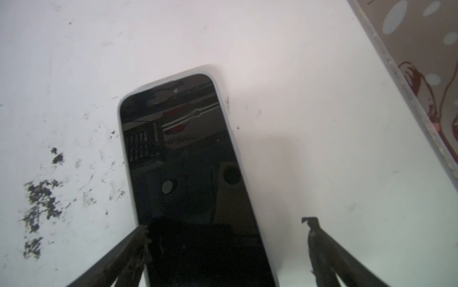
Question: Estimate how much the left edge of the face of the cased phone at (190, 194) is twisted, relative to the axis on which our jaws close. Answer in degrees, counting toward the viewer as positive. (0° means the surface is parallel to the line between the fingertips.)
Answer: -2

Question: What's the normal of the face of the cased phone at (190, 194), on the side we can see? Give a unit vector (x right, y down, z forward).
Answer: x=-0.02, y=-0.16, z=-0.99

